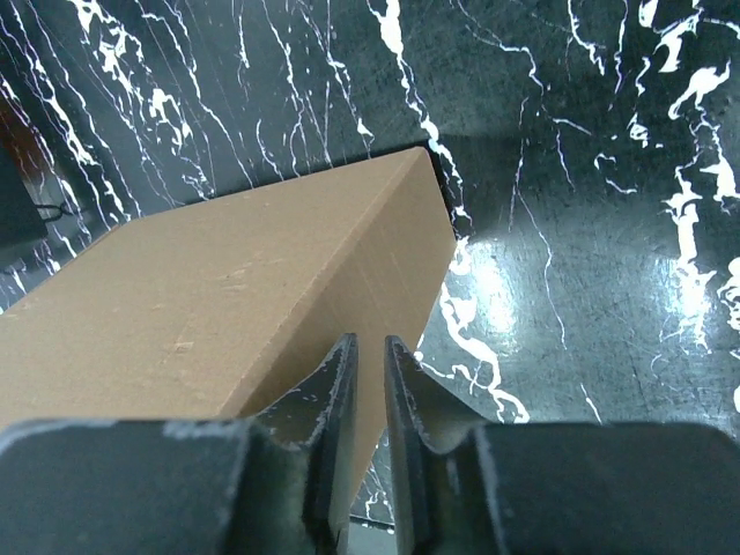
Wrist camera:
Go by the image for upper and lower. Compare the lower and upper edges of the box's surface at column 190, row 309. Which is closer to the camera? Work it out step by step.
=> Normal (right, down, forward): (-0.33, -0.82, -0.47)
Result: lower
